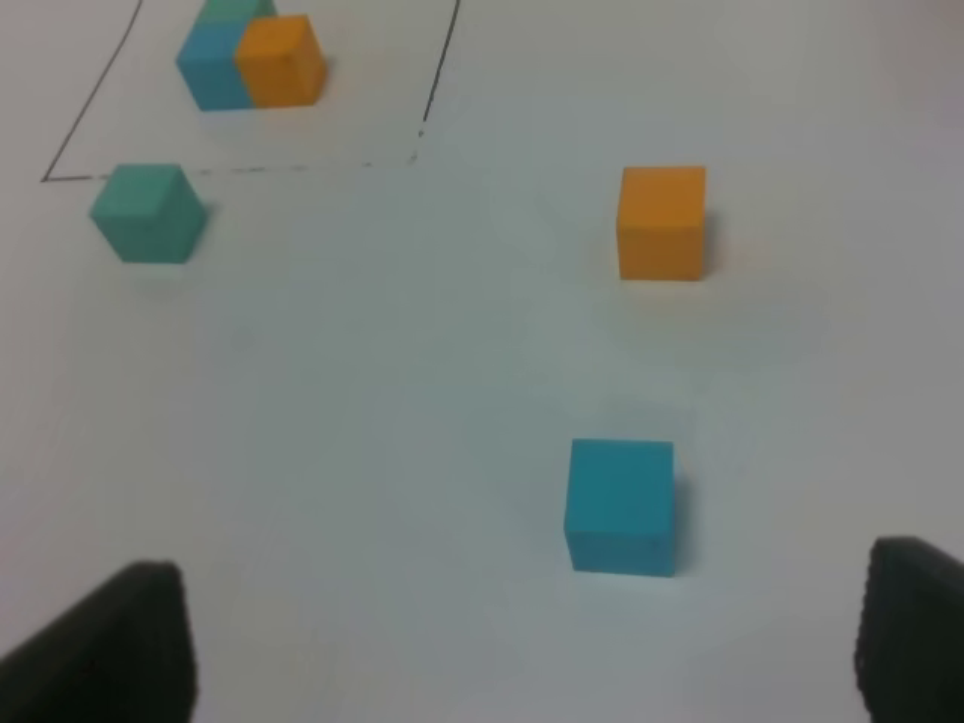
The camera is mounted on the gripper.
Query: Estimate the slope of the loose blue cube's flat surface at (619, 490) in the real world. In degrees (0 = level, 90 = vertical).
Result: 0°.
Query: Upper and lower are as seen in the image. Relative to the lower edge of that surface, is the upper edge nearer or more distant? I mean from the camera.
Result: More distant.
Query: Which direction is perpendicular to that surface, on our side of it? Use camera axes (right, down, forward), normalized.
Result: (-0.18, -0.60, -0.78)
